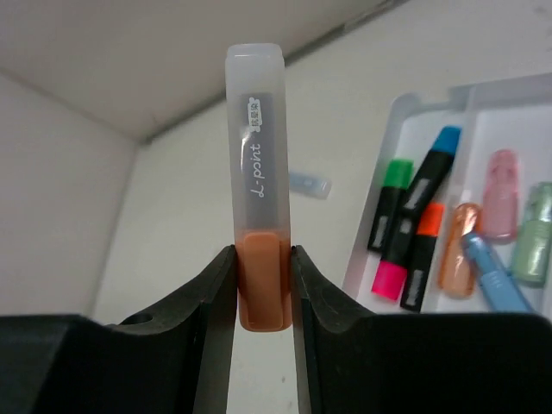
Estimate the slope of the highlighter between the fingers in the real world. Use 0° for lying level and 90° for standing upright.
28 degrees

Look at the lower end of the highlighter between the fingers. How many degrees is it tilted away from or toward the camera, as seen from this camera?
away by 4 degrees

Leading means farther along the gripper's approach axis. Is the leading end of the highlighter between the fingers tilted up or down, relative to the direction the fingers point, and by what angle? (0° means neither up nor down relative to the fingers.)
up by 46 degrees

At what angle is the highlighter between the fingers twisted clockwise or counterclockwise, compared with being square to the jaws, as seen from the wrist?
counterclockwise by 3 degrees

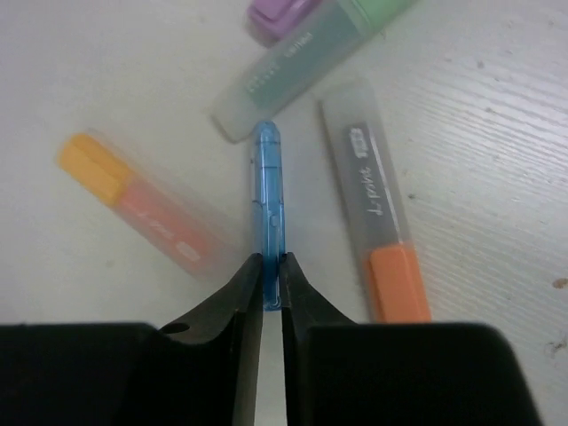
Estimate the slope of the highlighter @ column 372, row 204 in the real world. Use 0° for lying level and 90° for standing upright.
5 degrees

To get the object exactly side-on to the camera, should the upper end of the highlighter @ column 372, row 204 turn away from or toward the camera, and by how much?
turn it toward the camera by 3 degrees

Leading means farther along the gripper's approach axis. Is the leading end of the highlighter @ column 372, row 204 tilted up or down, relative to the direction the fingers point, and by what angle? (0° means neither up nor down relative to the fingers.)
up by 35 degrees

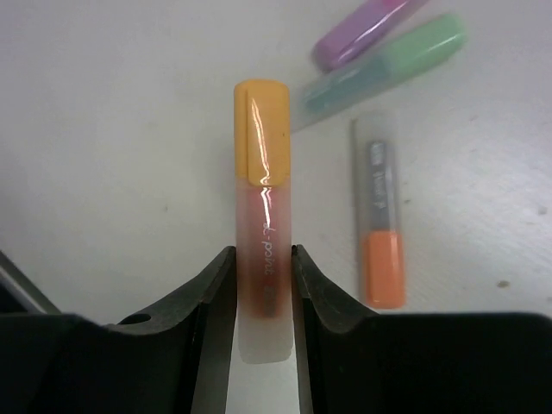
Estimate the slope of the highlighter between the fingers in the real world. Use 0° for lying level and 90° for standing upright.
2 degrees

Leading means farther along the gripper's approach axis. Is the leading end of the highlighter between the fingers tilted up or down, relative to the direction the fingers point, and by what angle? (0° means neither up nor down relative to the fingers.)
up by 39 degrees

